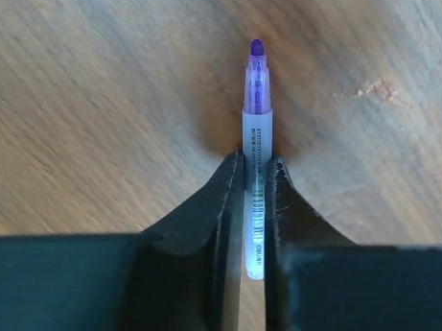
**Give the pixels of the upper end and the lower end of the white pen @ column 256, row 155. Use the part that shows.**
column 259, row 39 and column 252, row 279

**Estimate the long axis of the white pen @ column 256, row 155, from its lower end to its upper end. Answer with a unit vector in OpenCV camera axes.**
x=-0.02, y=-0.88, z=-0.48

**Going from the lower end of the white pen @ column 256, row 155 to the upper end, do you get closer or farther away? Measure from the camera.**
closer

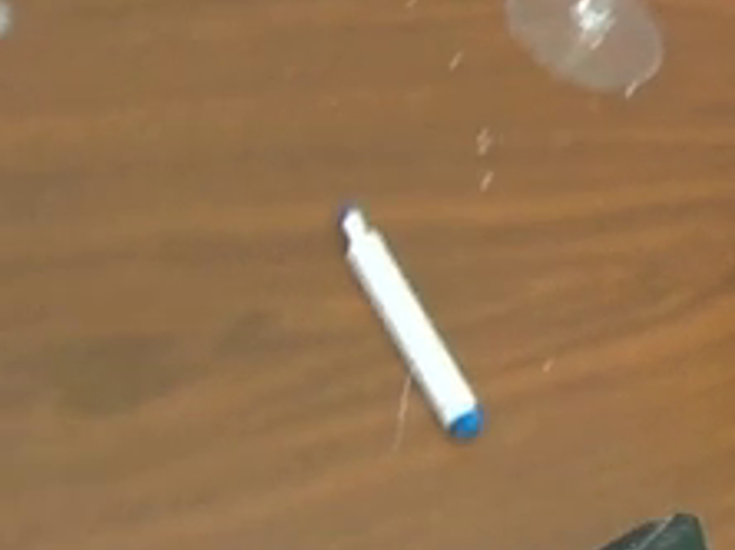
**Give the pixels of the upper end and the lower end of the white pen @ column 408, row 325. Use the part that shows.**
column 341, row 210 and column 473, row 436

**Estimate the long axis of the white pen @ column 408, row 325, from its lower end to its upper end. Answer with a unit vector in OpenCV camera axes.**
x=-0.40, y=-0.78, z=0.48

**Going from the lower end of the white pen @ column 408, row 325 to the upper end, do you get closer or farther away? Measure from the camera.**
farther away

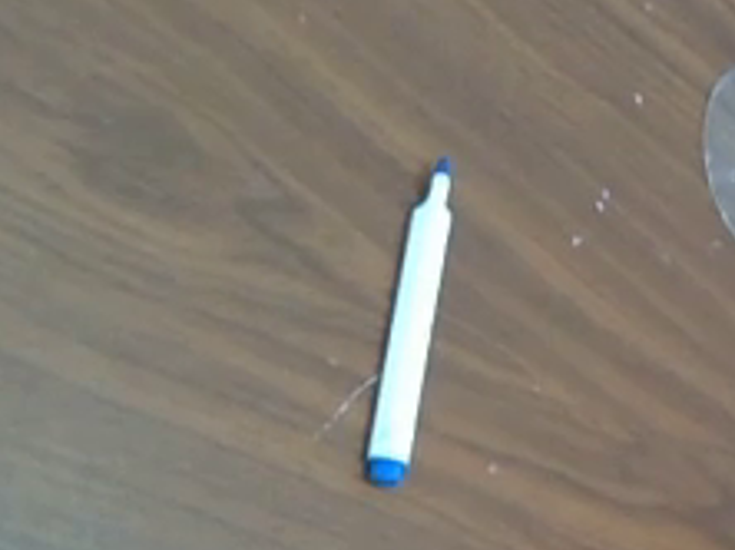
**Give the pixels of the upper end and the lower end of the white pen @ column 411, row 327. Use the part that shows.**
column 443, row 159 and column 380, row 486

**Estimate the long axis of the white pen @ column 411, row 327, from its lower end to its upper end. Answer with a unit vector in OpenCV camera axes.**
x=0.21, y=-0.89, z=0.41

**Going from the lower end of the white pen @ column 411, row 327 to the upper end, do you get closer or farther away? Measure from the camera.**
farther away

